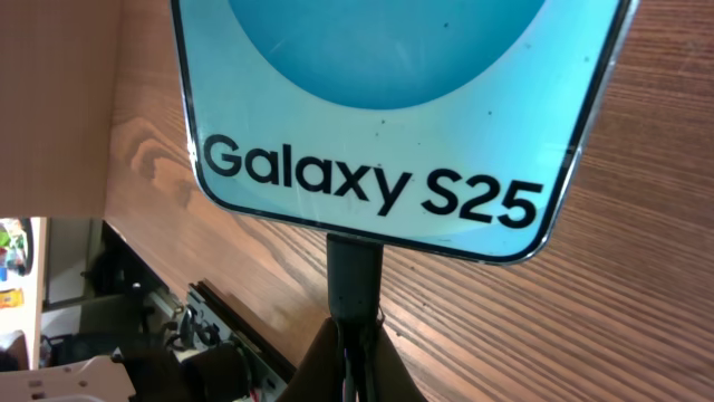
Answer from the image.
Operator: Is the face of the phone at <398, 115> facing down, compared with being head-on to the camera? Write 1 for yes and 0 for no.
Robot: 1
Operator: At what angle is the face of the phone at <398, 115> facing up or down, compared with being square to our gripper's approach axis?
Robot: up by 1 degree
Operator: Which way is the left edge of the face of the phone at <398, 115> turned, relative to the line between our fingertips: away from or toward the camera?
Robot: away
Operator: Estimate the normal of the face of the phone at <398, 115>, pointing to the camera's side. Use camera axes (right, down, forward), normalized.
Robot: x=-0.24, y=0.39, z=-0.89
